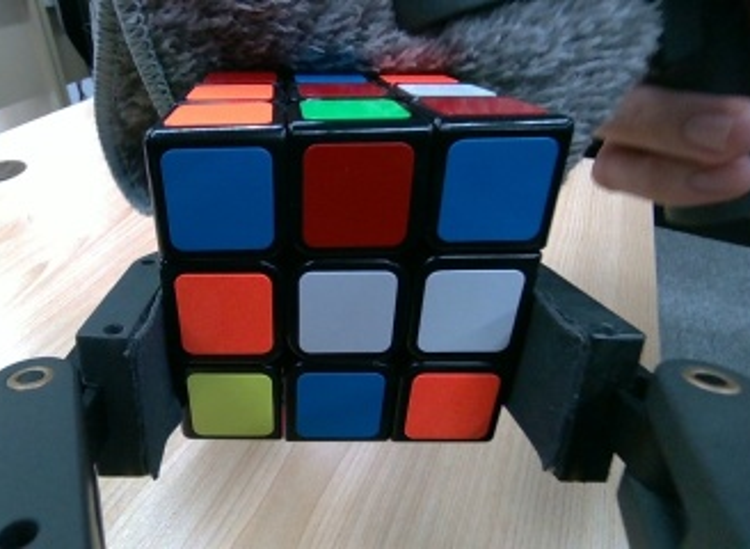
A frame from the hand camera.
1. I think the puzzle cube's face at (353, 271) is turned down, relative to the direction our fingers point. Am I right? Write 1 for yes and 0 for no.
1
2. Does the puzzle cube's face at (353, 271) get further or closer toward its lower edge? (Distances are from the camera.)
further
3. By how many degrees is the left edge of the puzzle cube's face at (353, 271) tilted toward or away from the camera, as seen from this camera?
toward the camera by 7°
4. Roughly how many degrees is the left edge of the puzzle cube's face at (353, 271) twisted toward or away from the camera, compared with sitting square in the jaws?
away from the camera by 1°
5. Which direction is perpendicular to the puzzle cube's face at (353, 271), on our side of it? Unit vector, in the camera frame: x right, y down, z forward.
(0.15, 0.45, -0.88)
